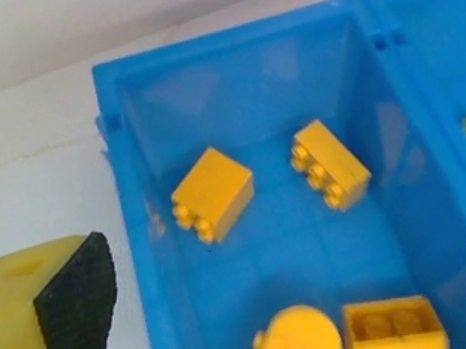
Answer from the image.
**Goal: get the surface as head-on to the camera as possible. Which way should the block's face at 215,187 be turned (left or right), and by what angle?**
Turn it 6° right.

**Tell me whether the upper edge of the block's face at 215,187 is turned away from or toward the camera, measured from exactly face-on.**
Away.

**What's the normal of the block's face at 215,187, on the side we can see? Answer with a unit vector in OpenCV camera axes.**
(-0.07, -0.40, -0.92)

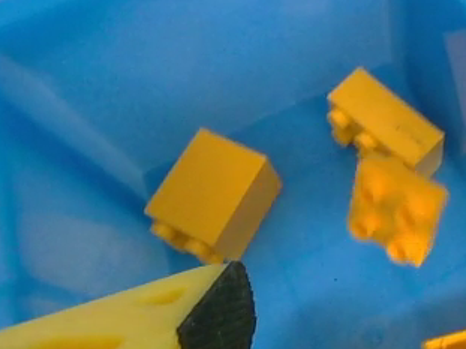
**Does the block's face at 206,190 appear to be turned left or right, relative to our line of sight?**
Left.

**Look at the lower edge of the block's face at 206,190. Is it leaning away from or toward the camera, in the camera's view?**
Toward.

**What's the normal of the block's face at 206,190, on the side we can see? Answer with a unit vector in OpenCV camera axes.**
(-0.26, -0.33, -0.91)

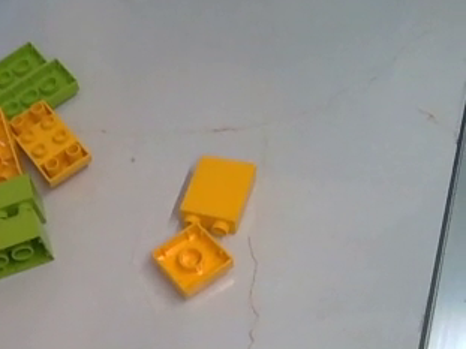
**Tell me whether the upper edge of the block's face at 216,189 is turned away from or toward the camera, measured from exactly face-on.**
Away.

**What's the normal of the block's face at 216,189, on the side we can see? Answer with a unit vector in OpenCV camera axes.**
(-0.02, -0.56, -0.83)

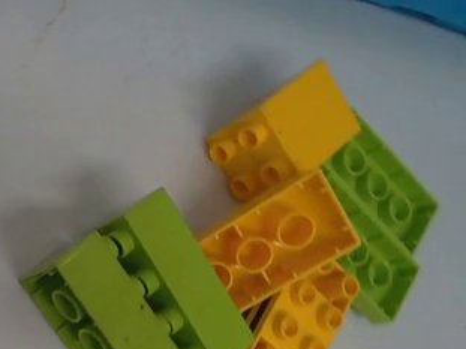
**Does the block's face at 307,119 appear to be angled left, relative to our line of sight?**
Nope.

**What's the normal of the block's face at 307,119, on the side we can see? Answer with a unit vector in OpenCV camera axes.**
(0.64, -0.29, -0.72)

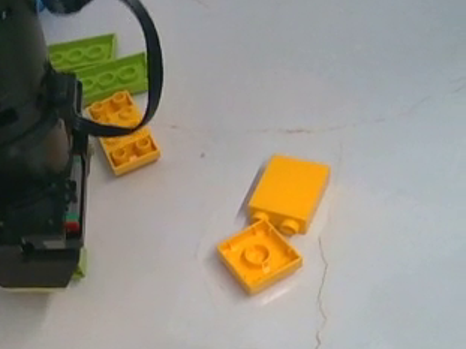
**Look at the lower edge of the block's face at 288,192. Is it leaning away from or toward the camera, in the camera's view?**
Toward.

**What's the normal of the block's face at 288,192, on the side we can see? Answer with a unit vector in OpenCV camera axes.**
(-0.07, -0.59, -0.80)

